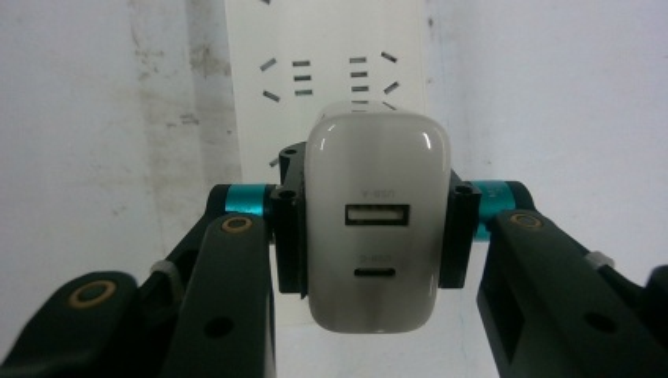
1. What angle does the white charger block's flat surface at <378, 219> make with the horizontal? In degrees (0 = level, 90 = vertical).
14 degrees
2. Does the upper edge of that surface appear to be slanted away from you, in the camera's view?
no
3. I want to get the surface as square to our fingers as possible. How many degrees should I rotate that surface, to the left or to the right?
turn it right by 1 degree
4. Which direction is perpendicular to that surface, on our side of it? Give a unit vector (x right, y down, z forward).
x=-0.01, y=0.29, z=-0.96
